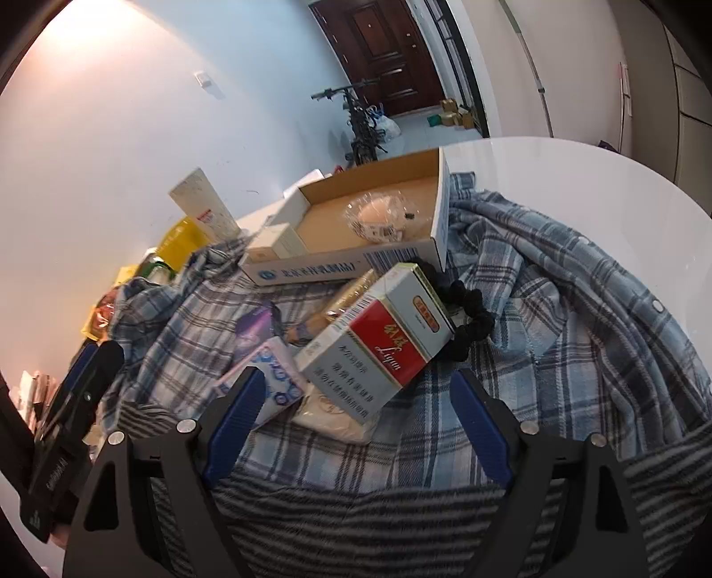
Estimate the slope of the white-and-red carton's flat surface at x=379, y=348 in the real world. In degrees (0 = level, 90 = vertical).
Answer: 65 degrees
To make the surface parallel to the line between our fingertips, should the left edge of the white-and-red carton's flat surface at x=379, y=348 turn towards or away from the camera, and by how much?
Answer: turn it away from the camera by 17 degrees
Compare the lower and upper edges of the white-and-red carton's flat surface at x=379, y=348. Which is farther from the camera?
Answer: the lower edge
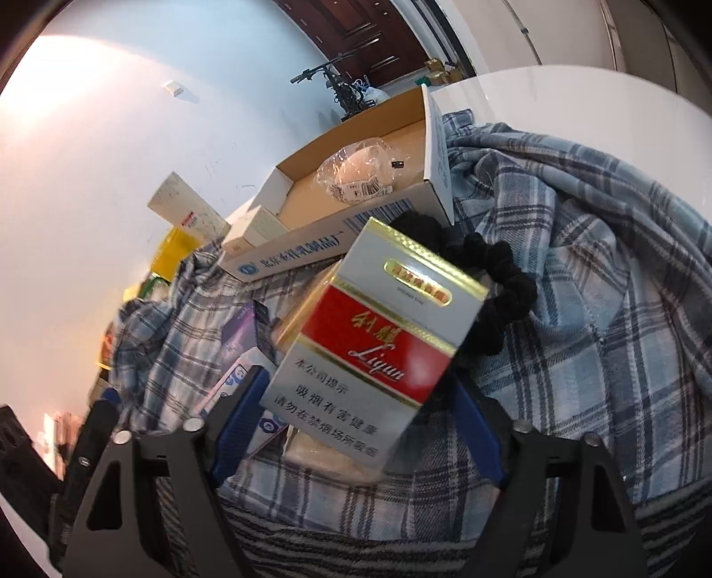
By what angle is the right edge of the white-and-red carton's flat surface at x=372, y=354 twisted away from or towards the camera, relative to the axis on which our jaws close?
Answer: towards the camera by 6 degrees
